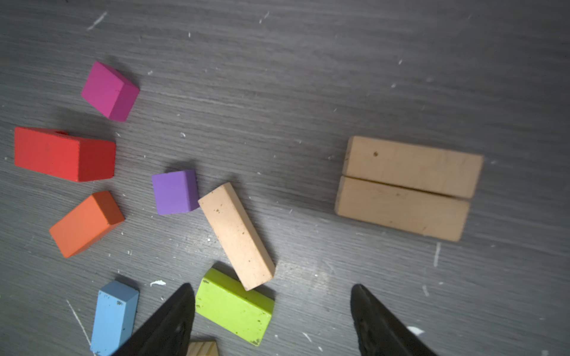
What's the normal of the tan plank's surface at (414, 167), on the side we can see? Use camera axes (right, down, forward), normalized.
[-0.11, 0.08, -0.99]
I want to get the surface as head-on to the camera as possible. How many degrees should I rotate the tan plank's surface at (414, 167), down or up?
turn it up by 3 degrees
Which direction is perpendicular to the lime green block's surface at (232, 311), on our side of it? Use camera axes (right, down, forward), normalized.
[-0.12, 0.09, -0.99]
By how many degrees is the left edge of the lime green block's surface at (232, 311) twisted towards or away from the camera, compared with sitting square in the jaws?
away by 10 degrees
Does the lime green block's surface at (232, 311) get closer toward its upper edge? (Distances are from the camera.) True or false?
true
